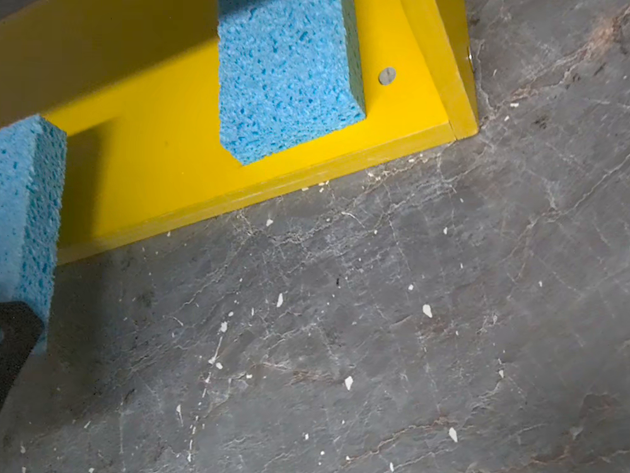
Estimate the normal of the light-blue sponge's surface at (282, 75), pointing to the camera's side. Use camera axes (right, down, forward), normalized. x=-0.56, y=-0.41, z=-0.72
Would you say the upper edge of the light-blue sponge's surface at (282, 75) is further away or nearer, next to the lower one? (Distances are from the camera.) further away
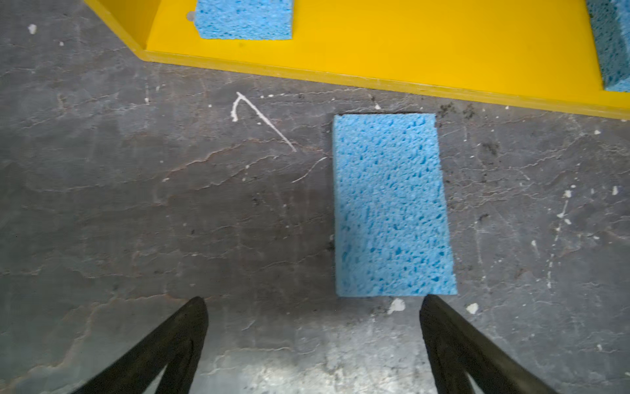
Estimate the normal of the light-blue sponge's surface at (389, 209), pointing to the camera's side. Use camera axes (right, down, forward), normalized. x=-0.01, y=-0.18, z=-0.98
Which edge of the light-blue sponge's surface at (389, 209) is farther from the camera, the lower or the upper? upper
